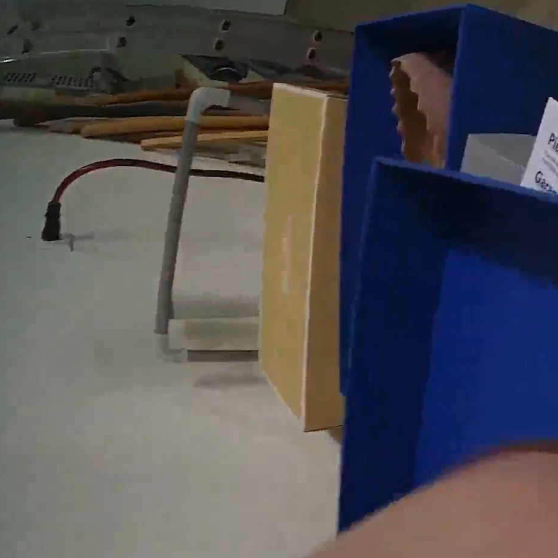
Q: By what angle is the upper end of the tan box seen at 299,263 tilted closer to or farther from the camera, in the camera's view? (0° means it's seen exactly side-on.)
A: Closer by 11°
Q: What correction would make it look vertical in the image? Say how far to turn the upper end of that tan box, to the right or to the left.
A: Turn it left by 1°
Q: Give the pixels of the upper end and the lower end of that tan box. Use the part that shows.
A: 309,87 and 301,430
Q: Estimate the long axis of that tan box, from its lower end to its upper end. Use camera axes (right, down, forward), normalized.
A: [0.02, -0.98, -0.21]
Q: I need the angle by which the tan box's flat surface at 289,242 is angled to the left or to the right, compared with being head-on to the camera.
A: Left by 73°
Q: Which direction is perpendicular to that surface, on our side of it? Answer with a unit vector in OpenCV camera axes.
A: [-0.96, 0.02, -0.28]
